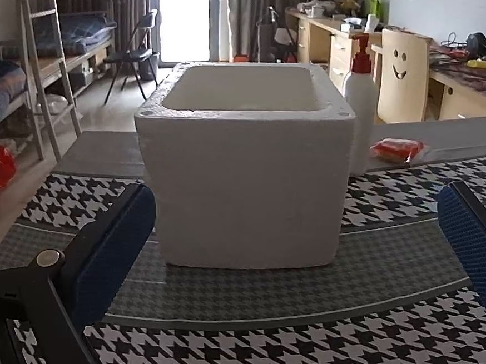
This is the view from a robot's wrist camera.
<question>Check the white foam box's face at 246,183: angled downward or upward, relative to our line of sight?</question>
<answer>Downward.</answer>
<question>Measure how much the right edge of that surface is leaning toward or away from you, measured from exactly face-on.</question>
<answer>1° toward me.</answer>
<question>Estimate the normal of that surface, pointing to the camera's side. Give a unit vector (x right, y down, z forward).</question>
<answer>(-0.03, 0.56, -0.83)</answer>
